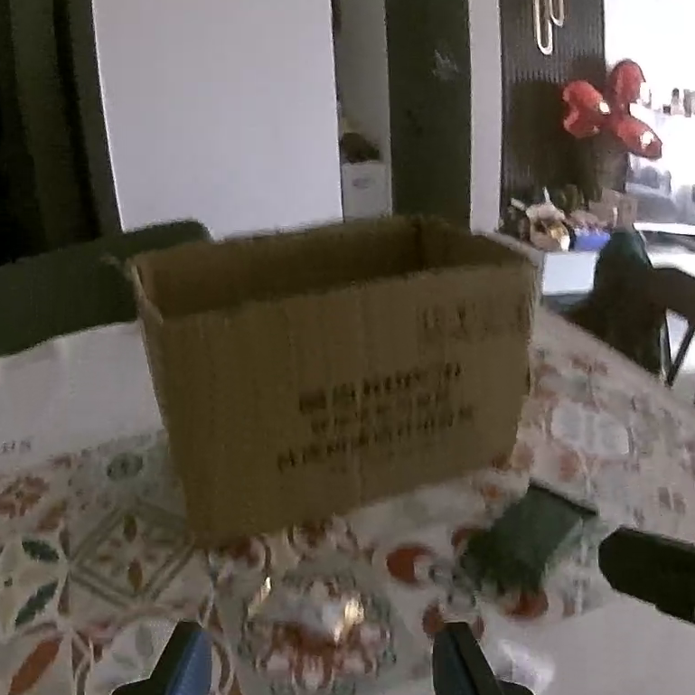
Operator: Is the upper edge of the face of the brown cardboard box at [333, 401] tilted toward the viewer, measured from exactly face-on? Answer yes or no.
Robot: Yes
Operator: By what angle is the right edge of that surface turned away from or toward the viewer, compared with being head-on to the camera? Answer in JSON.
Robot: {"direction": "away", "degrees": 26}
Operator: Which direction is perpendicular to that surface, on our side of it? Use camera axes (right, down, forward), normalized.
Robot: x=0.40, y=0.40, z=-0.82
